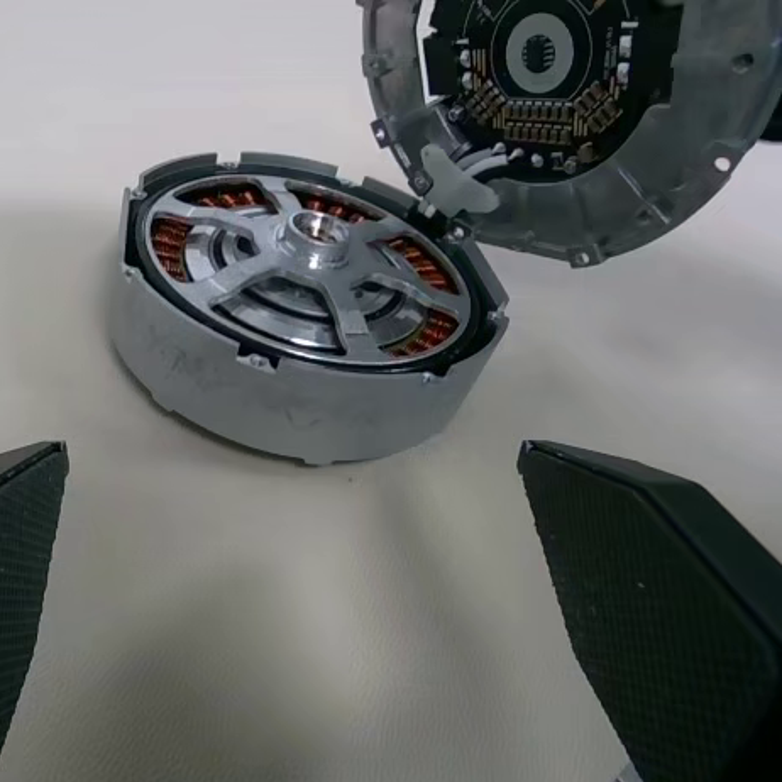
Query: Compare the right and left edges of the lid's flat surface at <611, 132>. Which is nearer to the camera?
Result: Right.
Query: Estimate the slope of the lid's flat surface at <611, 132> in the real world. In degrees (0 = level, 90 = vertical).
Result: 85°.
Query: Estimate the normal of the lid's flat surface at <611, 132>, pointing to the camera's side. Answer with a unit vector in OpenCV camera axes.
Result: [-0.71, 0.33, -0.62]
